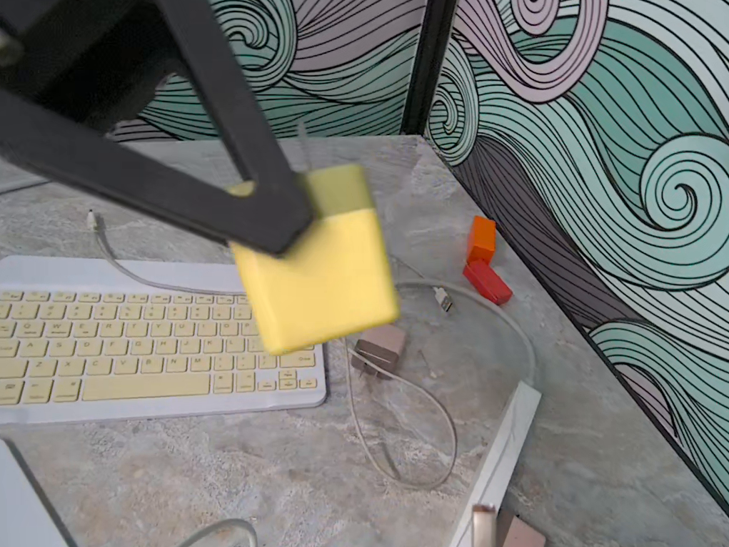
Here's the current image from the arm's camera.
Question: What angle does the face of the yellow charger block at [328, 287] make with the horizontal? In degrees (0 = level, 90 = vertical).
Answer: 47 degrees

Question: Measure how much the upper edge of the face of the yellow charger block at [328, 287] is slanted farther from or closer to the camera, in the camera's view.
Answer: 3 degrees closer to the camera

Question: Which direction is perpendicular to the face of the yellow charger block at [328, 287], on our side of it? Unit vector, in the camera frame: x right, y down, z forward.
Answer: (0.14, 0.03, -0.99)

